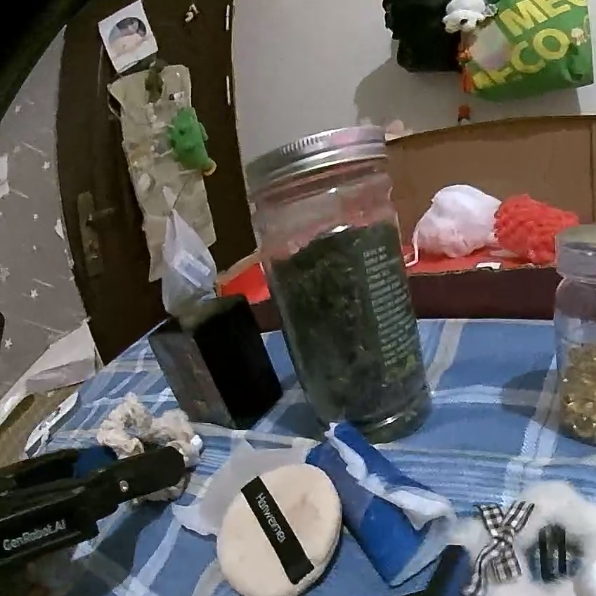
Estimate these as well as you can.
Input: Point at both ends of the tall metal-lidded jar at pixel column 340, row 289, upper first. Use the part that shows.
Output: column 314, row 133 and column 384, row 444
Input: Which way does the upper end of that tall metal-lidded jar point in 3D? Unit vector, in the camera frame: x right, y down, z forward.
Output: (-0.30, -0.94, -0.19)
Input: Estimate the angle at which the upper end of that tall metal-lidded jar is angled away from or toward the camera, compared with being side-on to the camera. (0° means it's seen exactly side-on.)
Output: 14 degrees toward
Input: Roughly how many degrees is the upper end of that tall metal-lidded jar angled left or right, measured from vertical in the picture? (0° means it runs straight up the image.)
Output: 13 degrees left
